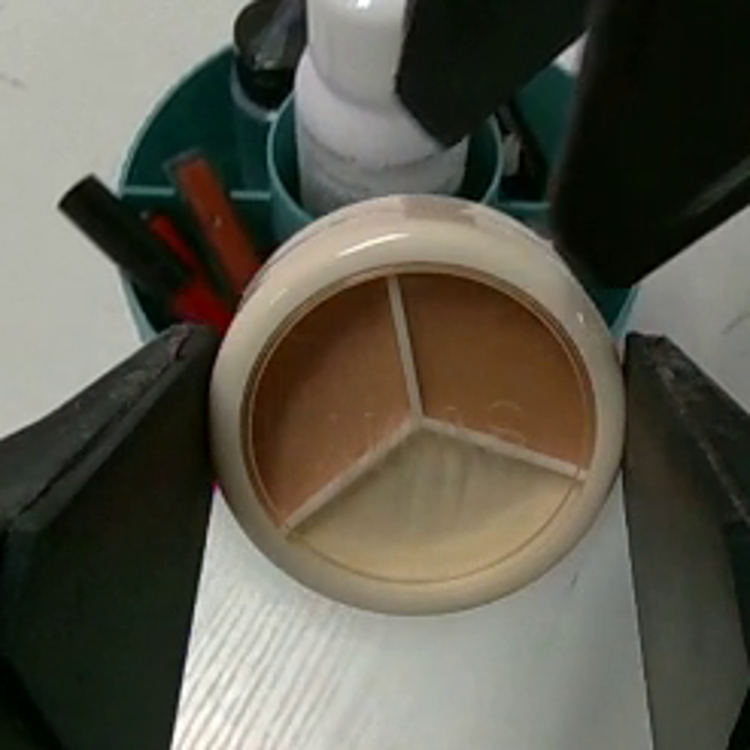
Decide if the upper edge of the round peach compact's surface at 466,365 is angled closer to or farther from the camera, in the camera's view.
Closer to the camera.
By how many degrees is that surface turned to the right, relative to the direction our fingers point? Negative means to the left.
5
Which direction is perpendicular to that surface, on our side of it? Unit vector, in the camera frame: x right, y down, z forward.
x=-0.01, y=0.39, z=-0.92
